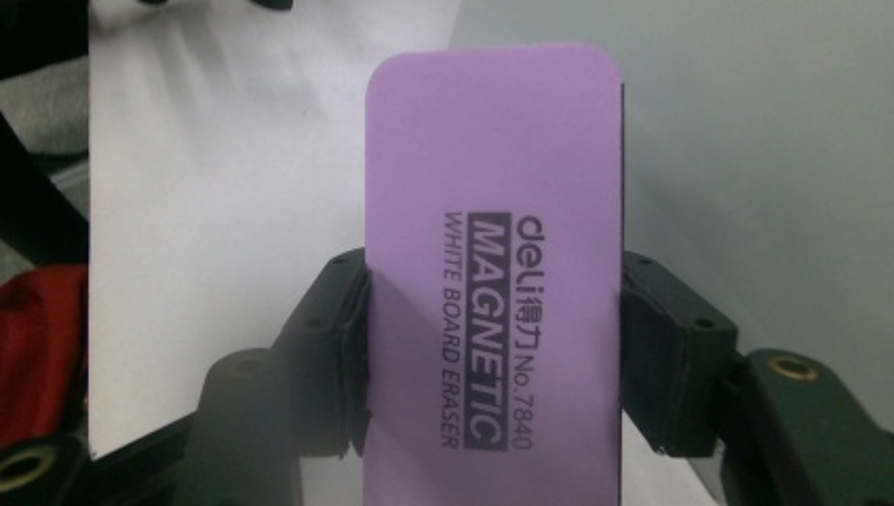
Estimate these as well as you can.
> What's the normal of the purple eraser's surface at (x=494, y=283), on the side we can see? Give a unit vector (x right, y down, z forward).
(-0.15, -0.02, -0.99)
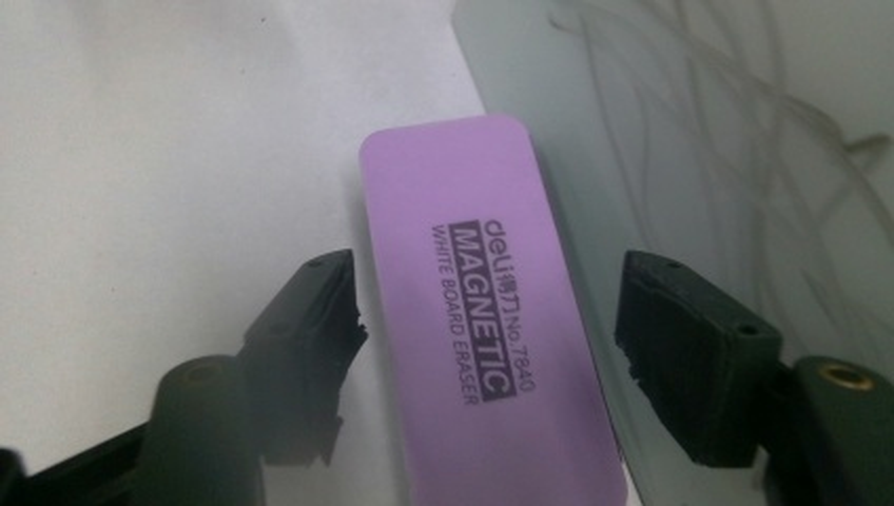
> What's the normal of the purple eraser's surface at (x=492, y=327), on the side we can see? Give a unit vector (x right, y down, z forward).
(0.04, -0.32, -0.95)
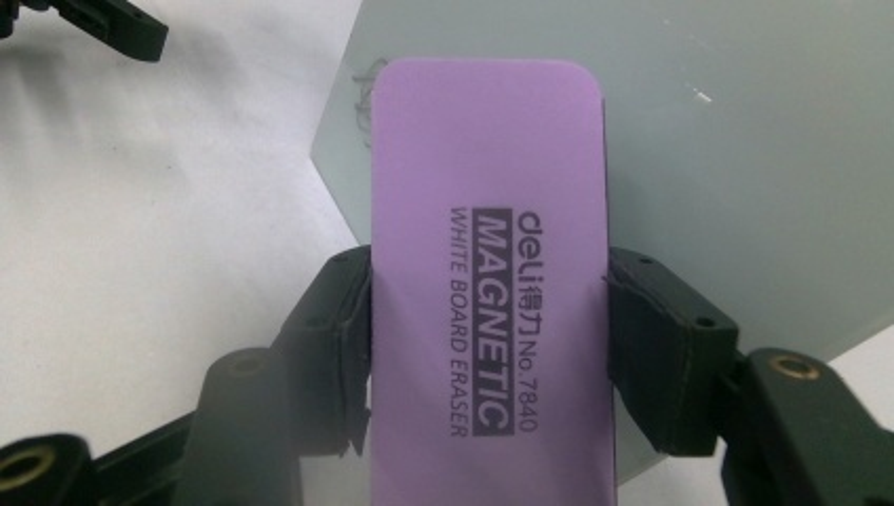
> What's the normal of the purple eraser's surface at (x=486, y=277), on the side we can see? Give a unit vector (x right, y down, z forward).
(-0.02, -0.04, -1.00)
